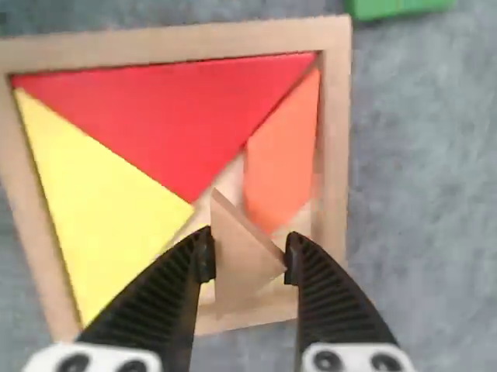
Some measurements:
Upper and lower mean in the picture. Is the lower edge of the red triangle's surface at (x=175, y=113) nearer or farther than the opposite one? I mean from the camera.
Farther.
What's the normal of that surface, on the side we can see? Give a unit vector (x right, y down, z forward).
[0.23, 0.34, -0.91]
